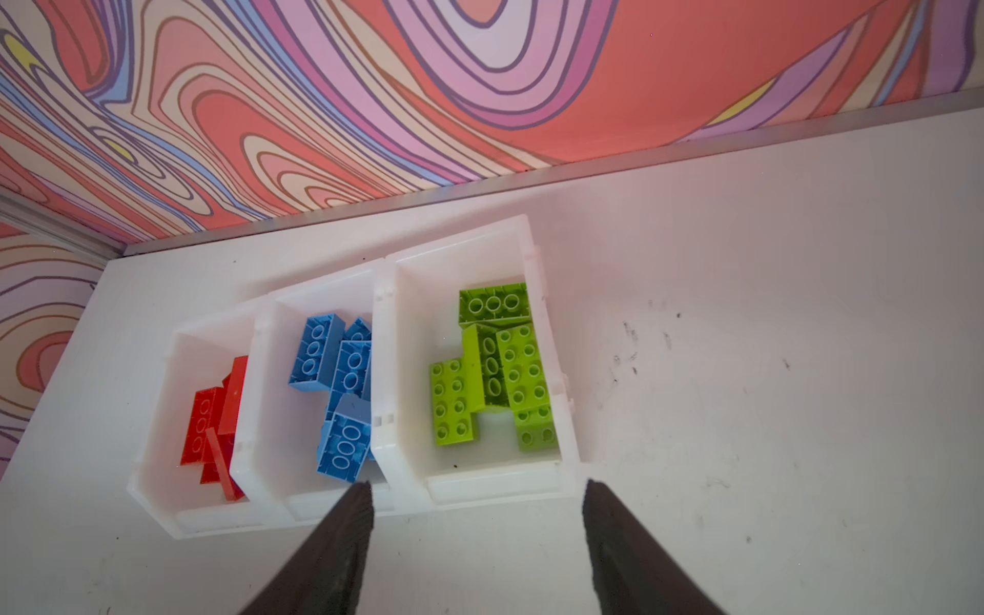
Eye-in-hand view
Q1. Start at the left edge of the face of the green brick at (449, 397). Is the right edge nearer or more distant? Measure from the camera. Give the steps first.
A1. Normal (right, down, forward): (-0.24, -0.38, -0.90)
Result: Nearer

